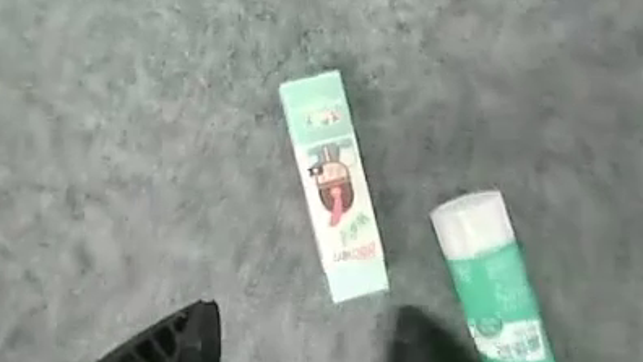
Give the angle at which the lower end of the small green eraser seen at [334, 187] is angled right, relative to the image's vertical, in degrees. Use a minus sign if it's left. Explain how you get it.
Ends: lower [362, 296]; upper [307, 76]
Result: 14
